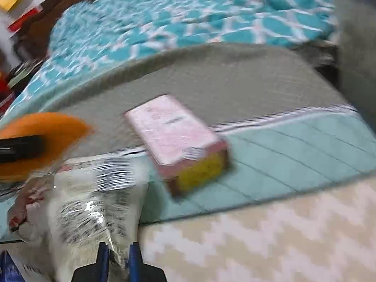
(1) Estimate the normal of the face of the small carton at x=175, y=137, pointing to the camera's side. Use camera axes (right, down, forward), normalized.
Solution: [-0.22, -0.73, -0.64]
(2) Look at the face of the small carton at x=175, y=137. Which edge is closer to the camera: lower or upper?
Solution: Lower.
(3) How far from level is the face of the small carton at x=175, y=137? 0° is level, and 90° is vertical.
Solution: 1 deg.
